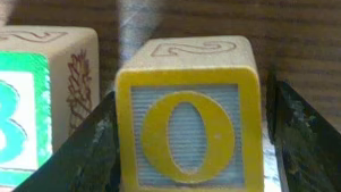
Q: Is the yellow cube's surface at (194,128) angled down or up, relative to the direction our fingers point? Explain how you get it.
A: Normal (right, down, forward): x=-0.08, y=0.26, z=-0.96
Fingers: x=0.05, y=-0.66, z=0.75
Result: up
